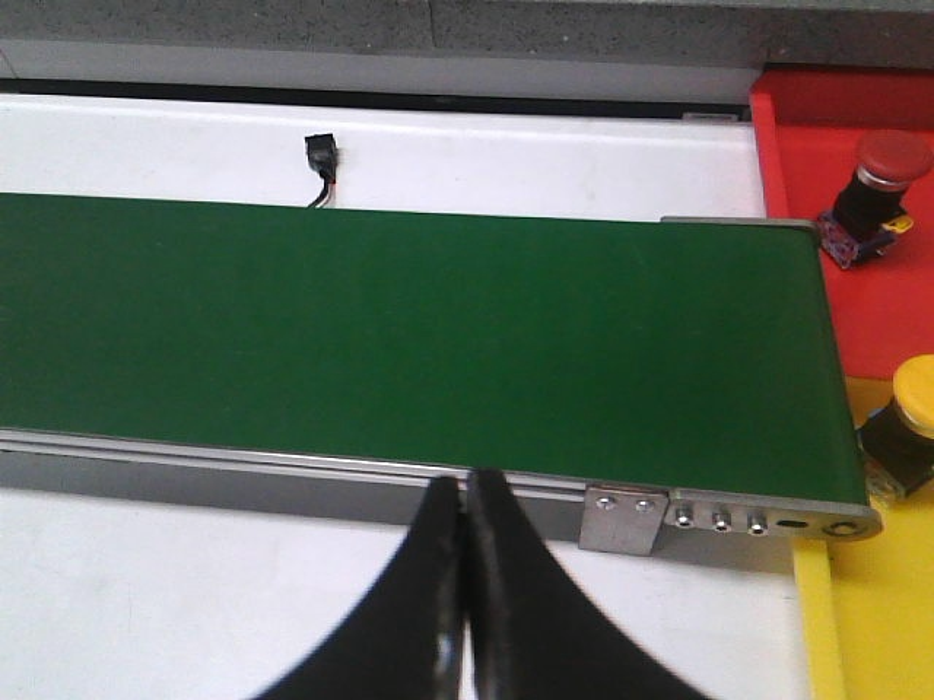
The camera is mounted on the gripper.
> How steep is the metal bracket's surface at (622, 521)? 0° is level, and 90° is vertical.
88 degrees
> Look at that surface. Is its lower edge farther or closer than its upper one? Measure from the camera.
Farther
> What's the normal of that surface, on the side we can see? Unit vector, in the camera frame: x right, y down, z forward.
x=-0.13, y=0.81, z=-0.57
